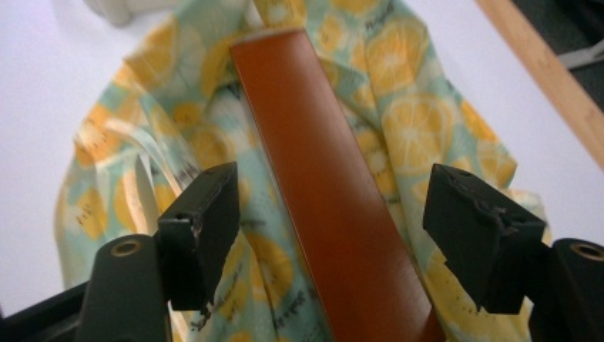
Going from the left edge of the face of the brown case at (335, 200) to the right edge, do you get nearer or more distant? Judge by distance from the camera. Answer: more distant
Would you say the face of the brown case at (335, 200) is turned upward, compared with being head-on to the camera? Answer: yep
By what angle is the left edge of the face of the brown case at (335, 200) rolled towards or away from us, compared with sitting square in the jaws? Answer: 4 degrees towards
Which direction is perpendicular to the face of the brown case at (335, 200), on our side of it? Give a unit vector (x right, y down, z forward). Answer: [0.08, -0.33, -0.94]
